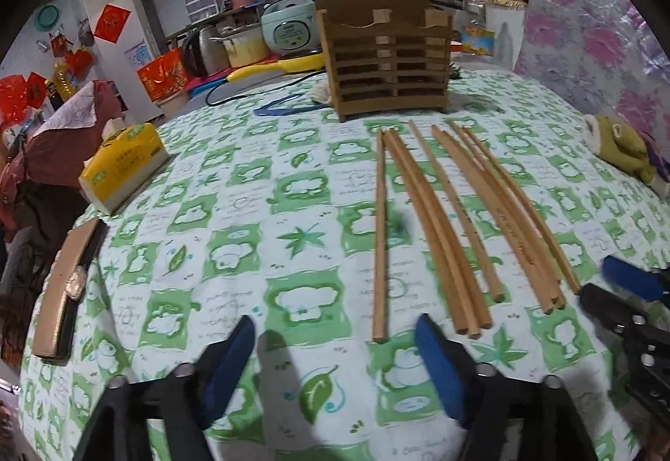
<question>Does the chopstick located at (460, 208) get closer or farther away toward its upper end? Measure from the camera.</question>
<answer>Farther away</answer>
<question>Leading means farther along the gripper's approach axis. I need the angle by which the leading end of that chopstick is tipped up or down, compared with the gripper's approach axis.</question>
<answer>Up by 37°</answer>
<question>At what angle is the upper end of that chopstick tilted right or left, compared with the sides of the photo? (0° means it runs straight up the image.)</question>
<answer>Left by 27°</answer>
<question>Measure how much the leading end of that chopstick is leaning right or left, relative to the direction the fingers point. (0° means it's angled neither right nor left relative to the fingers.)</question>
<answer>Left by 2°</answer>
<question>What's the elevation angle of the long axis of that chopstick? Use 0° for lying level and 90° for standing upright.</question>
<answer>0°</answer>
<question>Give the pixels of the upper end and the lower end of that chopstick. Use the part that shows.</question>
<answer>(408, 121) and (498, 302)</answer>
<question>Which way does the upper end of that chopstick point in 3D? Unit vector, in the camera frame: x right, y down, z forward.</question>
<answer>(-0.03, -0.74, 0.68)</answer>
